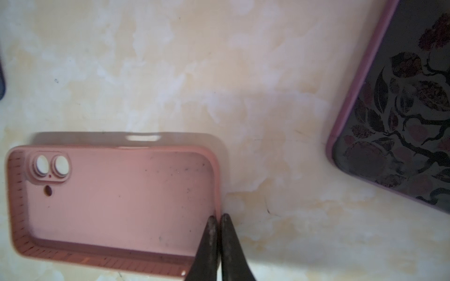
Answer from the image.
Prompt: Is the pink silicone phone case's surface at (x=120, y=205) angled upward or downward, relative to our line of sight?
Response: down

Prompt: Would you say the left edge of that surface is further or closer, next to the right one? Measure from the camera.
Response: further

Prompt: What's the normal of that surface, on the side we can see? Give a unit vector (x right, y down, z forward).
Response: [-0.12, 0.12, -0.98]

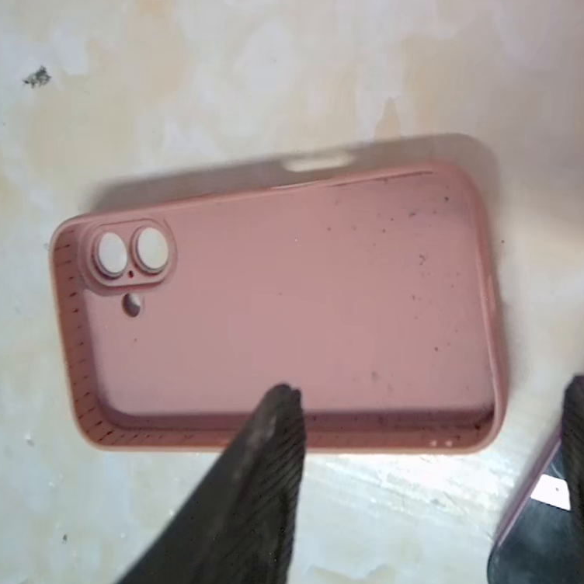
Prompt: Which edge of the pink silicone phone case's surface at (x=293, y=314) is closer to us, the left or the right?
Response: right

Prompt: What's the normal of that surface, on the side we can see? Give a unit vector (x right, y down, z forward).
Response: [-0.50, 0.27, -0.82]

